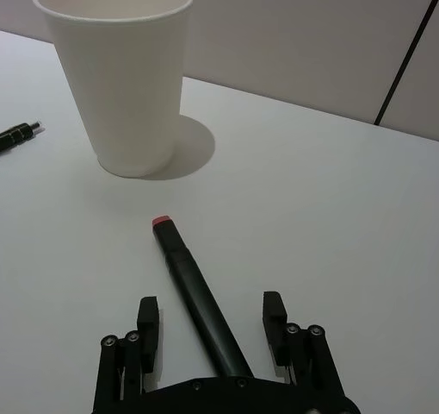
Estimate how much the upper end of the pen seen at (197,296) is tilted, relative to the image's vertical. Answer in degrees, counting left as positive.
26
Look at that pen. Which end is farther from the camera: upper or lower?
the upper end
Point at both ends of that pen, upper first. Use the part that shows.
(159,217) and (240,383)
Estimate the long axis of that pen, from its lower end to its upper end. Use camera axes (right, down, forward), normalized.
(-0.44, -0.68, 0.59)
